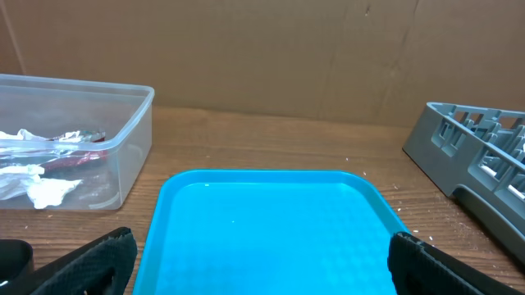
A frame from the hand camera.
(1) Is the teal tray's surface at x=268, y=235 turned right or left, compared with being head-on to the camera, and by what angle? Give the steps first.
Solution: Normal (right, down, forward): (0.12, -0.85, -0.50)
Result: Right by 10°
